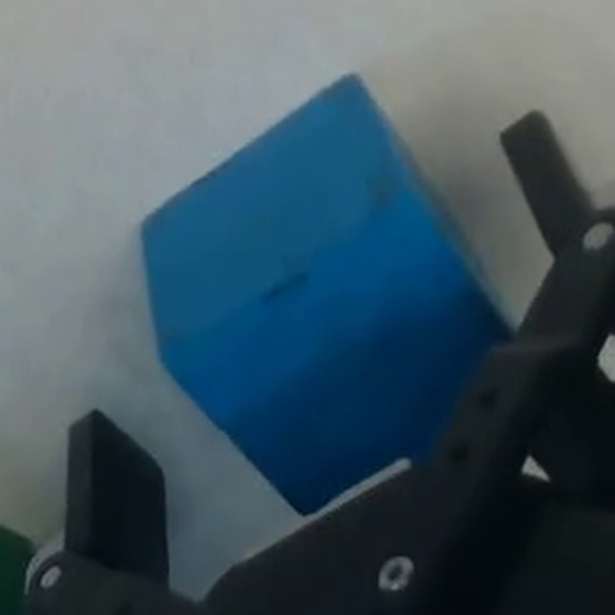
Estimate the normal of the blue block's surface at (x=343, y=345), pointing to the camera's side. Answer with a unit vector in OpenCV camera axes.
(0.16, 0.47, -0.87)

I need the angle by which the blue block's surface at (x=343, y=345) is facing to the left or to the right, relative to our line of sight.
right by 12°

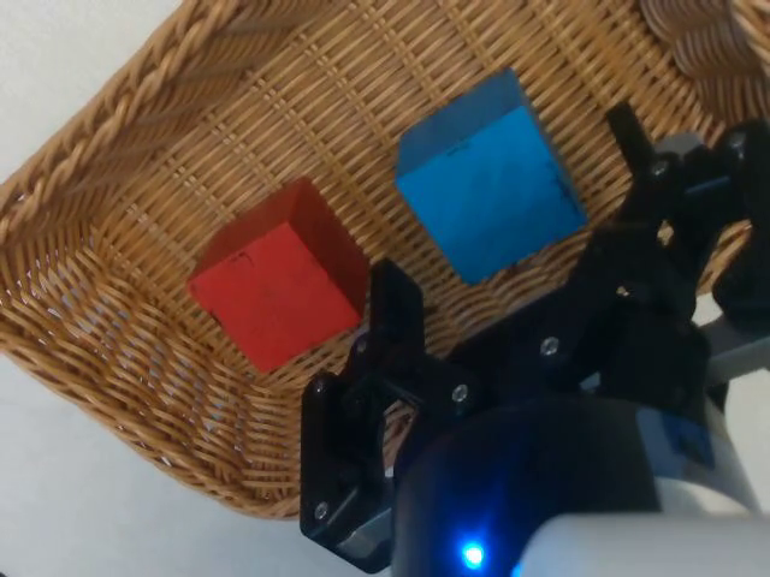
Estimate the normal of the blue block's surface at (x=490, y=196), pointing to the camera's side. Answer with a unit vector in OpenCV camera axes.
(-0.09, 0.53, -0.84)

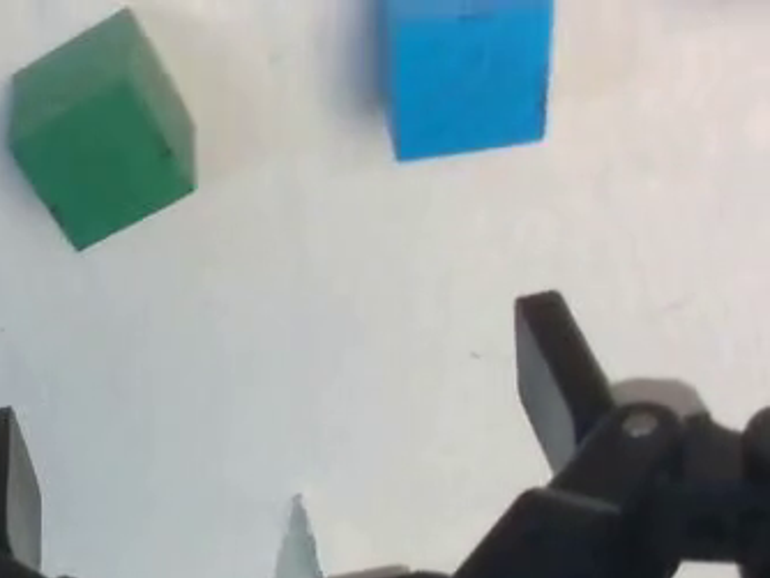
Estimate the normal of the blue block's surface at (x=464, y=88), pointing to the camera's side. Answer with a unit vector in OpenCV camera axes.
(0.13, 0.57, -0.81)

